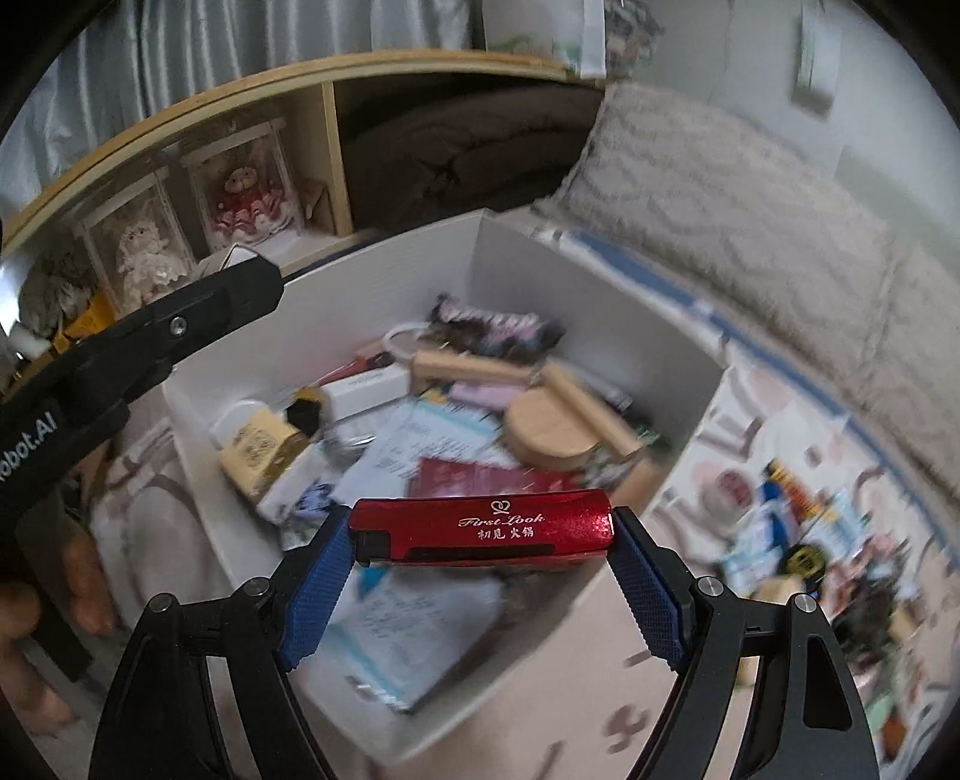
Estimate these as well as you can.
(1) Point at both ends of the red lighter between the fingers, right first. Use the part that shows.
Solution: (613, 522) and (348, 534)
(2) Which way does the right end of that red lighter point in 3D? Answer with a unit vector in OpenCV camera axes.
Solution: (1.00, -0.04, 0.02)
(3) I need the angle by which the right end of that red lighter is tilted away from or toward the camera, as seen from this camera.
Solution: away by 1 degree
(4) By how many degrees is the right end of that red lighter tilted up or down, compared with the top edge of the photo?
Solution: up by 3 degrees
